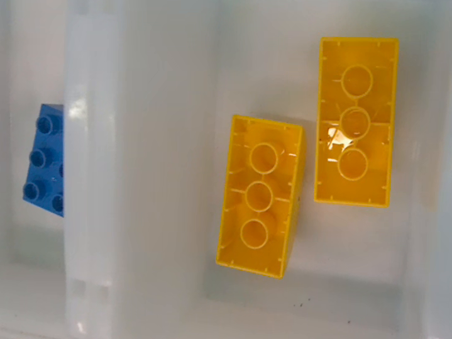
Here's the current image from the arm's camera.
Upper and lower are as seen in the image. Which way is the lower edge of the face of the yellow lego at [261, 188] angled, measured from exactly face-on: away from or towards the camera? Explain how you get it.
Normal (right, down, forward): [-0.29, 0.12, -0.95]
Result: Away
